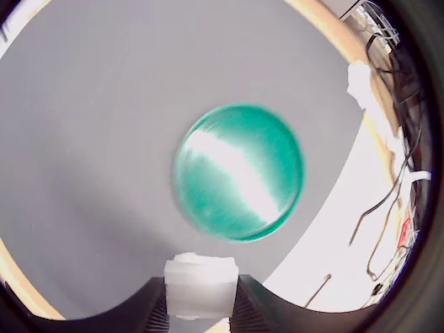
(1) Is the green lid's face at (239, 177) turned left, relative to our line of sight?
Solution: no
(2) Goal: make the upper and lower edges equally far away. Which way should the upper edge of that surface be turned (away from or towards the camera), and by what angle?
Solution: turn it 2 degrees towards the camera
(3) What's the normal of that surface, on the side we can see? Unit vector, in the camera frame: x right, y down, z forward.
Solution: [0.21, -0.07, -0.97]
